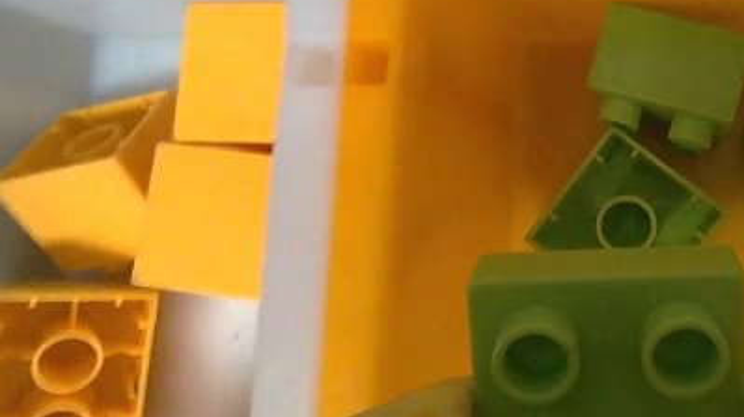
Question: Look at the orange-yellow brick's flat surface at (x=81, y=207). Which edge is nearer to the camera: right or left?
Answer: right

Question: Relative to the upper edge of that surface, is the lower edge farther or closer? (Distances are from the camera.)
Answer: farther

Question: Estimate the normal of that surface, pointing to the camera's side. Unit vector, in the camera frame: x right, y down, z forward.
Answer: (-0.24, 0.53, -0.81)

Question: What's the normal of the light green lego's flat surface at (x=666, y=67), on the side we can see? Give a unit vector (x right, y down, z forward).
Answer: (-0.36, -0.02, -0.93)

